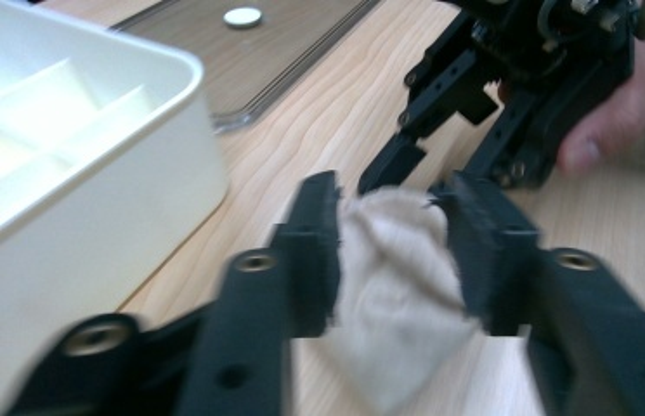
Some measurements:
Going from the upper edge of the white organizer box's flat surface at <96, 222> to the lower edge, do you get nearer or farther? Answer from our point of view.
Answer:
farther
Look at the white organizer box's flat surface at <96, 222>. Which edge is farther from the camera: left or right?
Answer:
right
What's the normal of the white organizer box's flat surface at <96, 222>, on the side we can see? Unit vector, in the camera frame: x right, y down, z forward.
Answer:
[0.86, 0.41, -0.31]
